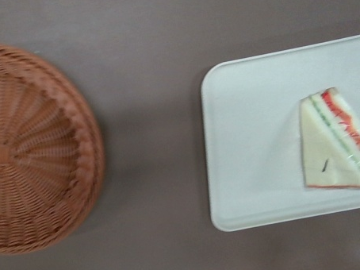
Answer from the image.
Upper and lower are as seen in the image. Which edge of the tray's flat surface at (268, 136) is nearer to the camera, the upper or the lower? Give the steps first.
Normal (right, down, forward): [0.24, 0.22, -0.95]
Result: The upper edge.
